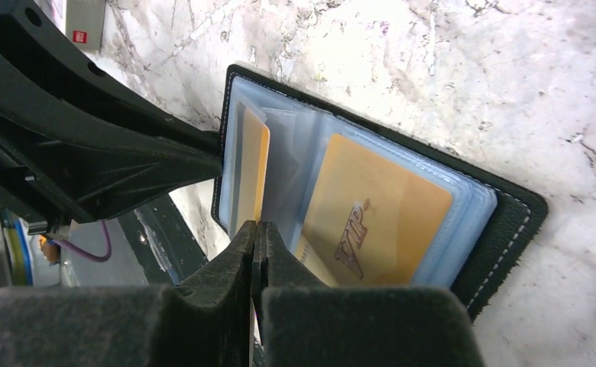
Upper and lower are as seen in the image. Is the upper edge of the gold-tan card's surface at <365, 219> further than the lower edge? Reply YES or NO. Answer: NO
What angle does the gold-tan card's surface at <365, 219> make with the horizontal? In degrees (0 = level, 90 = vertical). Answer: 3°
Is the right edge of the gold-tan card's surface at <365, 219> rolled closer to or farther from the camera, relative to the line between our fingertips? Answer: closer
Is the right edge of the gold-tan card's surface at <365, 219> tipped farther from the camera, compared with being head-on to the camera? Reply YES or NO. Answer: NO
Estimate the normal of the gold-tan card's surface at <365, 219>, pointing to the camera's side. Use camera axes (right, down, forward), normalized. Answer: x=-0.71, y=0.11, z=-0.69
